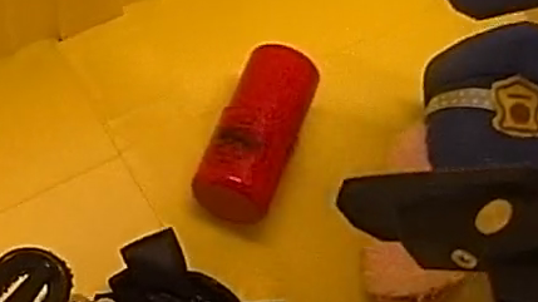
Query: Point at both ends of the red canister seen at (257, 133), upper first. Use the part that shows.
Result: (289, 46) and (223, 219)
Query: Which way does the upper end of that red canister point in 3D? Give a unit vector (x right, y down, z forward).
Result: [0.31, -0.83, 0.46]
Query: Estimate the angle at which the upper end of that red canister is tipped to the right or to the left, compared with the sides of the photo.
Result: Right by 21 degrees
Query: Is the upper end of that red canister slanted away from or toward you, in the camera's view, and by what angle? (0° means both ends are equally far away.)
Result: Away by 29 degrees
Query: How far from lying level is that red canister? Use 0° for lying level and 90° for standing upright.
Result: 0 degrees
